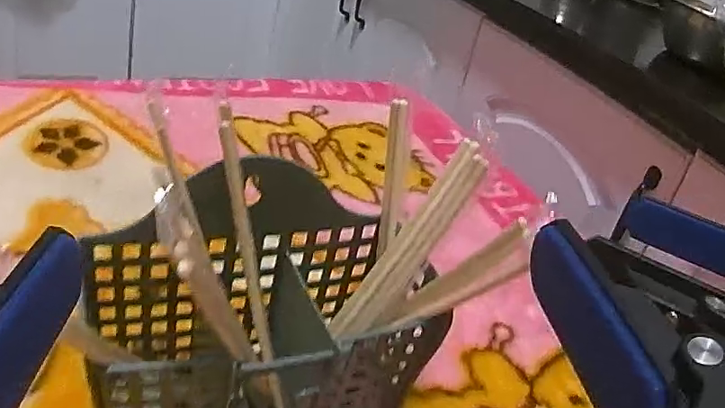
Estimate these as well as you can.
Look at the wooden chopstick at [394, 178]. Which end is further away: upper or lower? The lower end
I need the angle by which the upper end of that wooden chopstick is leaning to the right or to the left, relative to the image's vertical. 7° to the right
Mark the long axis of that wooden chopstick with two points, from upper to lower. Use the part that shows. [402, 98] and [384, 257]
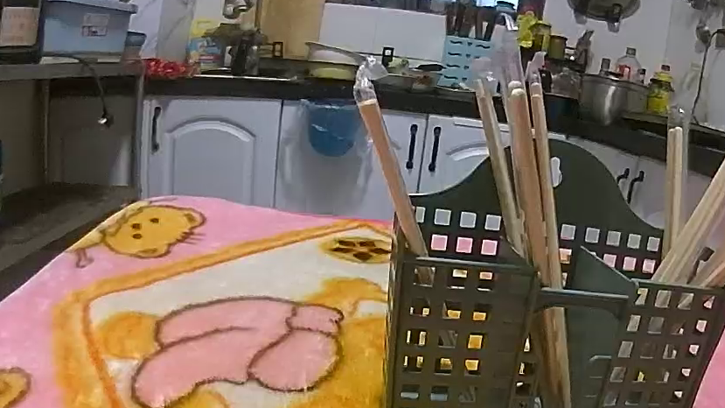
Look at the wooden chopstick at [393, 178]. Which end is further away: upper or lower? The lower end
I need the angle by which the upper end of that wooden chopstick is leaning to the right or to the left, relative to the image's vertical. 19° to the left
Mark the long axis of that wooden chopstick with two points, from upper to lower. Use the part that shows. [366, 97] and [420, 258]
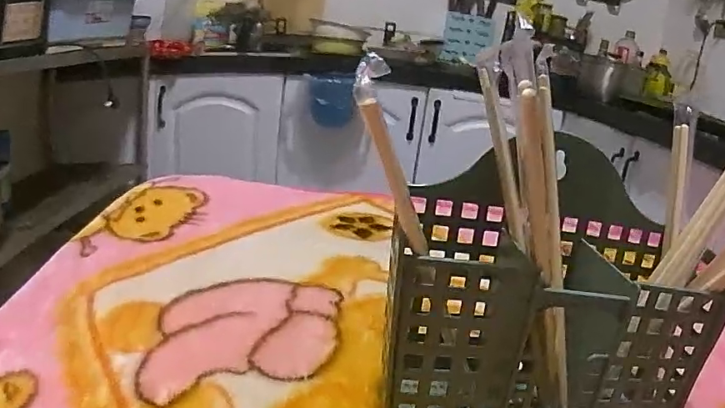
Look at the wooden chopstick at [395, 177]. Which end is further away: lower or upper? The lower end
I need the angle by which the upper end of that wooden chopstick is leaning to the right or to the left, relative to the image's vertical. 18° to the left
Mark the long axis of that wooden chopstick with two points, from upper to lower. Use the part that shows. [368, 98] and [421, 257]
